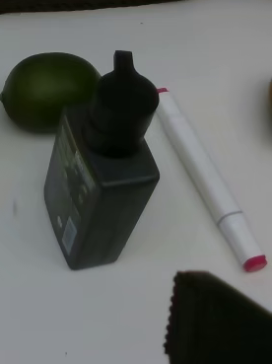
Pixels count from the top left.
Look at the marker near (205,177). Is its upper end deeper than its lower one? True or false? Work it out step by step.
Ends: upper (157,90); lower (256,271)
Axis, lower to upper (right, down, forward): [-0.36, -0.82, 0.44]
Result: true
